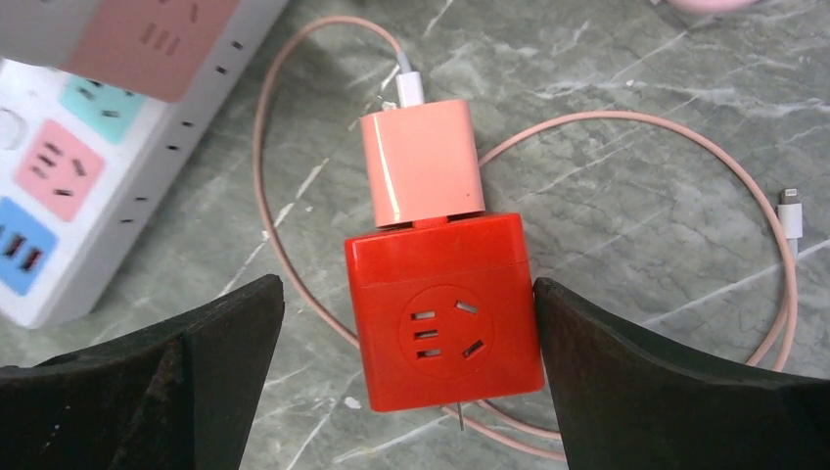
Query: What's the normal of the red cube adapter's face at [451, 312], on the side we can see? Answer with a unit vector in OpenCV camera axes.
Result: [-0.05, 0.07, -1.00]
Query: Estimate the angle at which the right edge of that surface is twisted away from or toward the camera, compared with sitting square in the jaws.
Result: Toward the camera by 1 degree
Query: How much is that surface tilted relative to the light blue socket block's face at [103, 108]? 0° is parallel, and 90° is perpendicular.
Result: 4 degrees
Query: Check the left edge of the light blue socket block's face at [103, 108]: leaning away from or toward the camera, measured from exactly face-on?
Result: Away from the camera
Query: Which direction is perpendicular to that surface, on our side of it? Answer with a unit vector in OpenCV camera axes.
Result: [-0.12, 0.08, -0.99]
